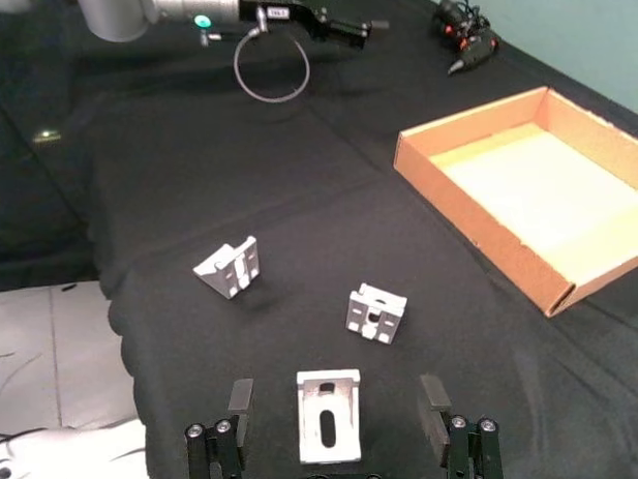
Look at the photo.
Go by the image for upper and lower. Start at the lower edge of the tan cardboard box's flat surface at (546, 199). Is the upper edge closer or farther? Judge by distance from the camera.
farther
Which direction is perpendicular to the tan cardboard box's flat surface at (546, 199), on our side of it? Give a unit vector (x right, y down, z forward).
(0.04, -0.66, -0.75)
